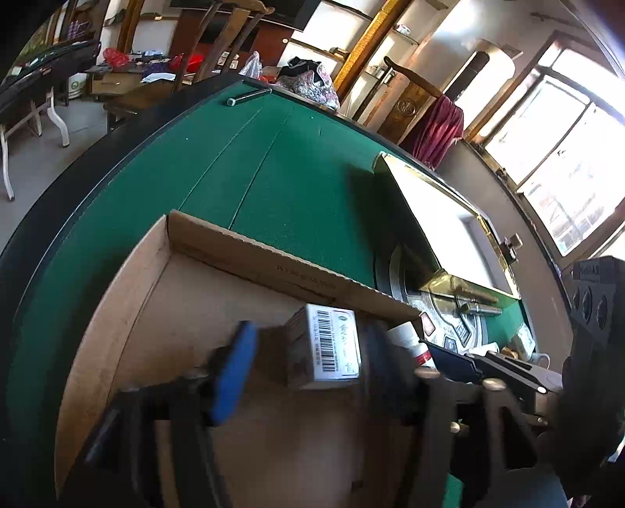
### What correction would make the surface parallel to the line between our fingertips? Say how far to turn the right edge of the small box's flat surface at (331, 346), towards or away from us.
Turn it towards us by 26°

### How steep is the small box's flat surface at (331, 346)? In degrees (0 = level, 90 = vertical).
2°

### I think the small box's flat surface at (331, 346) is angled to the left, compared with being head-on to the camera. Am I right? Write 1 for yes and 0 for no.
0

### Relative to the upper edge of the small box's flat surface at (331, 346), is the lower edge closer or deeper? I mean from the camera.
Closer

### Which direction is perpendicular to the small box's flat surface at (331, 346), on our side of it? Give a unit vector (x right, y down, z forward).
x=0.45, y=-0.57, z=-0.69

